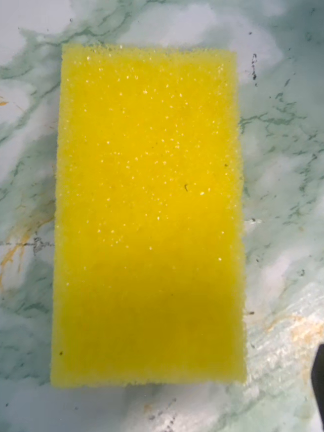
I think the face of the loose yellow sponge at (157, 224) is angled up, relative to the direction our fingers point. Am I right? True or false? True
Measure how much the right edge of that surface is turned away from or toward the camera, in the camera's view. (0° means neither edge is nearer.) Away by 6 degrees
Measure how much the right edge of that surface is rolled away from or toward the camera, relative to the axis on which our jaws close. Away by 4 degrees
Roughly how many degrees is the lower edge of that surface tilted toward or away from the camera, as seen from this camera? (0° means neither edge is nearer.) Toward by 2 degrees
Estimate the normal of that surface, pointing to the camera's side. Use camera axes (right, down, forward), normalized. [0.12, -0.05, -0.99]
